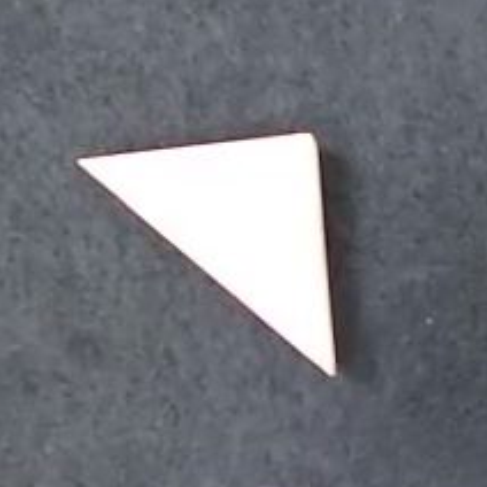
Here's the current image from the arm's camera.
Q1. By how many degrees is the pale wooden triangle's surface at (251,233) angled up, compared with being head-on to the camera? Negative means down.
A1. 8

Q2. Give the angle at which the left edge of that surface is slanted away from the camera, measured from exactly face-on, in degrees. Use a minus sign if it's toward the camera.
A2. 8

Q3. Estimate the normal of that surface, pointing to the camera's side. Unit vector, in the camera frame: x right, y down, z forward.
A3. x=-0.15, y=-0.13, z=-0.98

